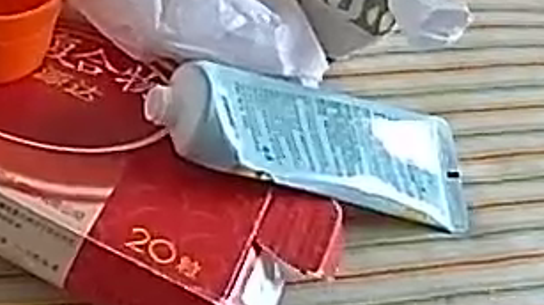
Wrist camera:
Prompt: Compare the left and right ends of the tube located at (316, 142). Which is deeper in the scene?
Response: right

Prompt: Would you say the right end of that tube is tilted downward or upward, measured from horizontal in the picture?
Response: down

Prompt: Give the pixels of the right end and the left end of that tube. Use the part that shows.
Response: (480, 188) and (151, 96)

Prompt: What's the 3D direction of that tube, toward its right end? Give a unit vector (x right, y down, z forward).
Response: x=0.78, y=0.21, z=0.59

